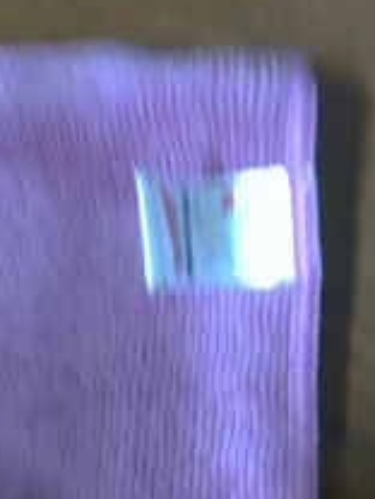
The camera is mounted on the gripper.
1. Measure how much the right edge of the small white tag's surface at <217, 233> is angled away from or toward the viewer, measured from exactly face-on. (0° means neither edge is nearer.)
toward by 7 degrees
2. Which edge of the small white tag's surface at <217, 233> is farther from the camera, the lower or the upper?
upper
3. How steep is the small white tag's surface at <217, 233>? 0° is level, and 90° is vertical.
7 degrees
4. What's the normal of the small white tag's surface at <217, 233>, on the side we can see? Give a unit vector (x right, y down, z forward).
[-0.16, -0.19, -0.97]
